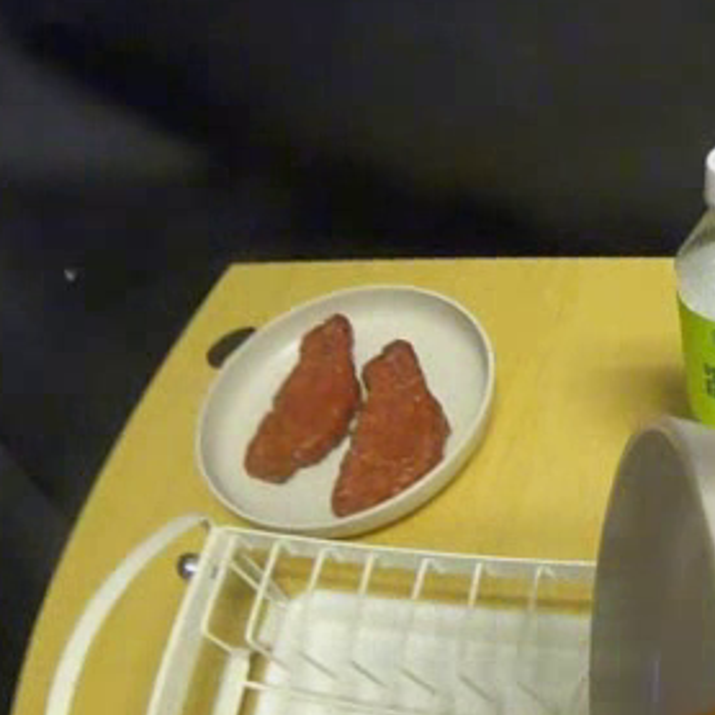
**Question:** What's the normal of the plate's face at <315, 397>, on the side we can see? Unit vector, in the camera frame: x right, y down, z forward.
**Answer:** (-0.38, -0.67, -0.64)

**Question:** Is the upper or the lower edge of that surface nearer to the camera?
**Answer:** Lower

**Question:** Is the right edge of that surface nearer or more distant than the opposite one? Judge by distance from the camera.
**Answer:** Nearer

